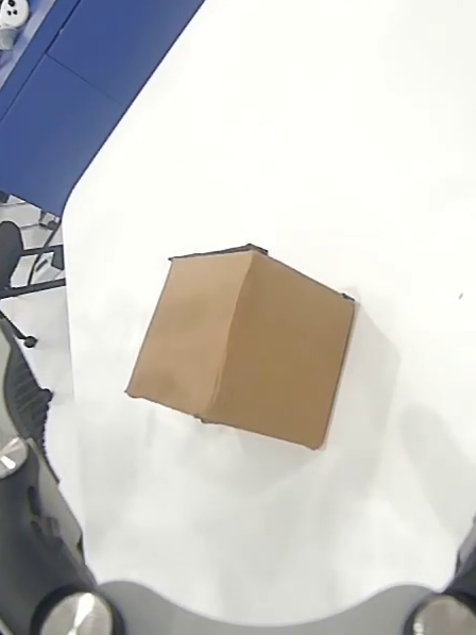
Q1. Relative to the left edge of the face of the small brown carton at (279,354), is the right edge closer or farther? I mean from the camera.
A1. Farther.

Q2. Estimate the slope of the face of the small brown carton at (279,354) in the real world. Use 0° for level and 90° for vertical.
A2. 83°.

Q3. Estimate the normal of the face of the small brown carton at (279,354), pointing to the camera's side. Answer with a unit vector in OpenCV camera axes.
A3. [0.54, 0.05, -0.84]

